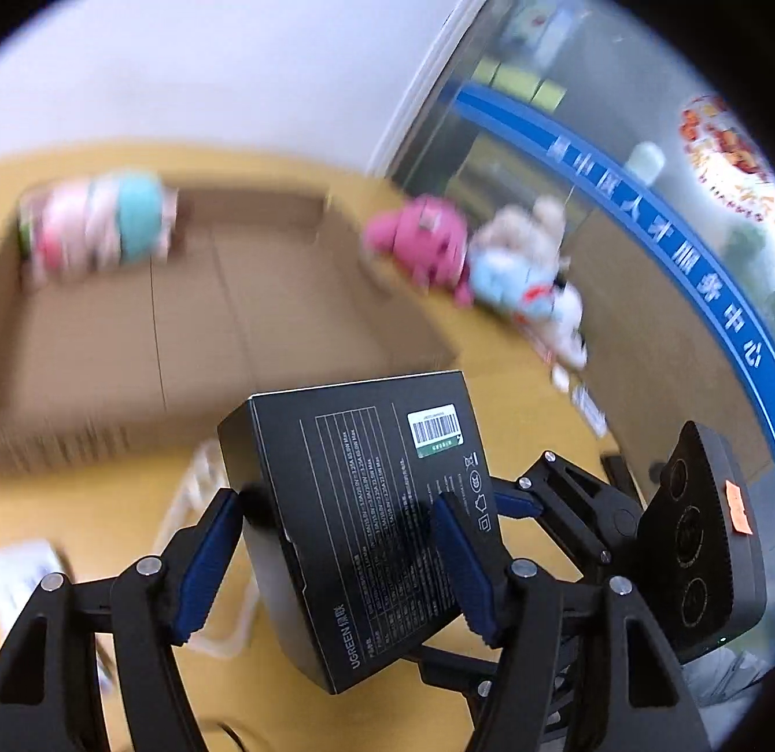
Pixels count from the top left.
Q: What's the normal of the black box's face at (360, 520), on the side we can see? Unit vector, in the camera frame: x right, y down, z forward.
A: (0.59, -0.27, -0.76)
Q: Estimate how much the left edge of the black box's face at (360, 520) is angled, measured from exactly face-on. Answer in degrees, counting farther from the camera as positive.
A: -32
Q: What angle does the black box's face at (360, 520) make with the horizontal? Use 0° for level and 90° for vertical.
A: 21°
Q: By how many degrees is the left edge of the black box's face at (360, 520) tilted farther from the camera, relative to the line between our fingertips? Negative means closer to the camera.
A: -27
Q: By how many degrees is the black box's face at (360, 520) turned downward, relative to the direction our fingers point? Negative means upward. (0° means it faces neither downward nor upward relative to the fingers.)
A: -30
